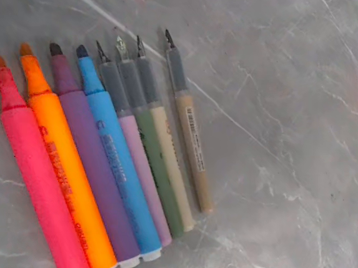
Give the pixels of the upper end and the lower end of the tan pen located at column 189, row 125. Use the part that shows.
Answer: column 168, row 29 and column 207, row 212
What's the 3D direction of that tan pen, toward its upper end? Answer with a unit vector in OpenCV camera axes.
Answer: [-0.19, -0.97, 0.16]
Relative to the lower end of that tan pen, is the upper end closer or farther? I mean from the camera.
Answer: farther
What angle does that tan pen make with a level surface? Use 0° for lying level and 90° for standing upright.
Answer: 1°
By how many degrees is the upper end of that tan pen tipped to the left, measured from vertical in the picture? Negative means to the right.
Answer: 12
